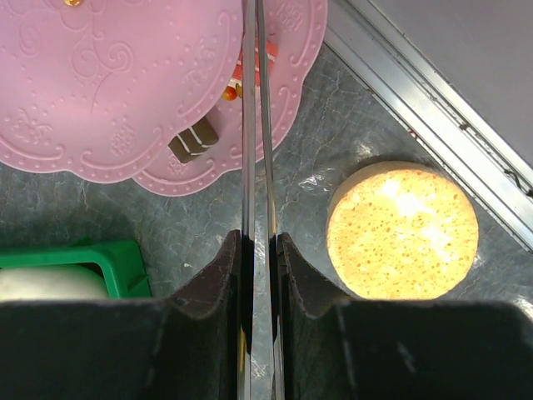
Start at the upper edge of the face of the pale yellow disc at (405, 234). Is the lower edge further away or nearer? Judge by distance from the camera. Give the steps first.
Normal (right, down, forward): (-0.21, 0.26, -0.94)
Result: further away
